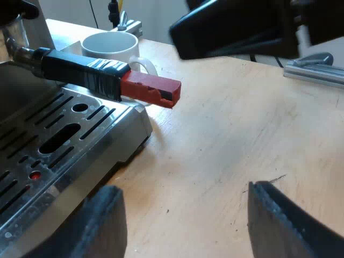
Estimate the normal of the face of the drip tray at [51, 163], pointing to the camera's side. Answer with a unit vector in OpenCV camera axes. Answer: x=-0.01, y=-0.79, z=-0.61
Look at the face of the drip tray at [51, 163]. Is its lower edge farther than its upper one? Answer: no
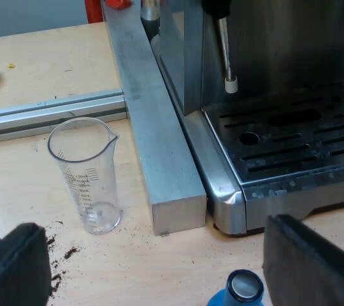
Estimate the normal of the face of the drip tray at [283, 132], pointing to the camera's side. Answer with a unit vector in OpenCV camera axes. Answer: x=-0.02, y=-0.71, z=-0.70
